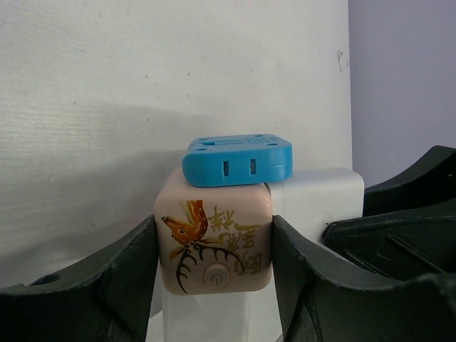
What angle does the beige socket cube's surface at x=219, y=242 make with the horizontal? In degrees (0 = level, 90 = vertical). 49°.
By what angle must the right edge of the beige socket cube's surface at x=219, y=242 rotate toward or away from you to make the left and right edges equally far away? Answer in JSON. {"turn": "toward", "degrees": 4}
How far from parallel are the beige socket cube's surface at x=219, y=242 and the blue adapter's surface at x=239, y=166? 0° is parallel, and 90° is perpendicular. 2°.
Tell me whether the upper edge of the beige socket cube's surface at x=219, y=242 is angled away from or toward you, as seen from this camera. Toward.
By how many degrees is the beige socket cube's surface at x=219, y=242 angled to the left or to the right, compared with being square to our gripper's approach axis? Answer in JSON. {"direction": "right", "degrees": 7}
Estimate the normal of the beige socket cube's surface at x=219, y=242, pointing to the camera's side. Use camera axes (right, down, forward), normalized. x=0.09, y=0.20, z=-0.97
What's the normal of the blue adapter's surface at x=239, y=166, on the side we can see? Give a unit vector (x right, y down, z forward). x=0.12, y=0.22, z=-0.97
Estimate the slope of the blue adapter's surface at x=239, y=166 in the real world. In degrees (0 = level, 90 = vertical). 47°.
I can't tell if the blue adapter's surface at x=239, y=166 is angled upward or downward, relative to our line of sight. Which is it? Down.
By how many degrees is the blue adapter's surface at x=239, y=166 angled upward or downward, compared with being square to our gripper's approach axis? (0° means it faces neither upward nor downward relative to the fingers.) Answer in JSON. {"direction": "up", "degrees": 35}
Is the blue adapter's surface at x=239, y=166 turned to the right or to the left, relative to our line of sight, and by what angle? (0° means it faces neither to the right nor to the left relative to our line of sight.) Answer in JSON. {"direction": "right", "degrees": 10}
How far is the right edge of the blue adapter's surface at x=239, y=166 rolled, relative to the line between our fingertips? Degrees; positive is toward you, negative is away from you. -7
